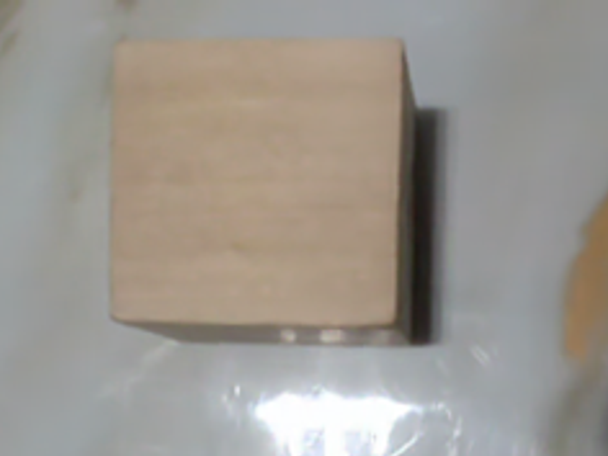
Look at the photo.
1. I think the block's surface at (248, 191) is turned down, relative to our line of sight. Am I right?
No
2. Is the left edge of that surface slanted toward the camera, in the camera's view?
No
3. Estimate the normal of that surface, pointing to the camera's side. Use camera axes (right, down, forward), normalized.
x=-0.14, y=-0.17, z=-0.98
